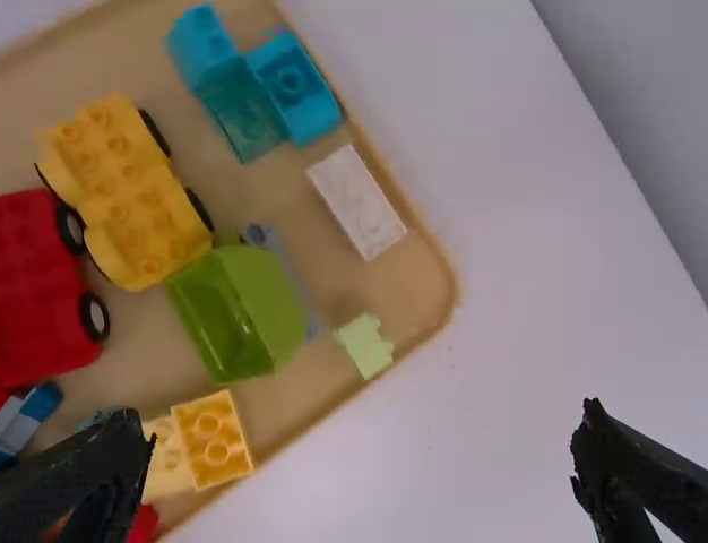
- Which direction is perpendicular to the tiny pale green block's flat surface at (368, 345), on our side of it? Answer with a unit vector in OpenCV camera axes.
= x=0.19, y=-0.05, z=-0.98
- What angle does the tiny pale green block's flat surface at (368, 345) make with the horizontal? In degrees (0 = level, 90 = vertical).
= 2°
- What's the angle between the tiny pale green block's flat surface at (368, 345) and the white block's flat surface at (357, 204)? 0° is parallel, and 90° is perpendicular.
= 5°
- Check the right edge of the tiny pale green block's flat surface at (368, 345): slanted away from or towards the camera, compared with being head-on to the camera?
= away from the camera
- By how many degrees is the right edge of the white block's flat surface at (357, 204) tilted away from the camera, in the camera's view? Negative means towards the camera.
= 8
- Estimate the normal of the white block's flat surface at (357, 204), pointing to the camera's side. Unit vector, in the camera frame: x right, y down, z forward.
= x=0.13, y=0.01, z=-0.99
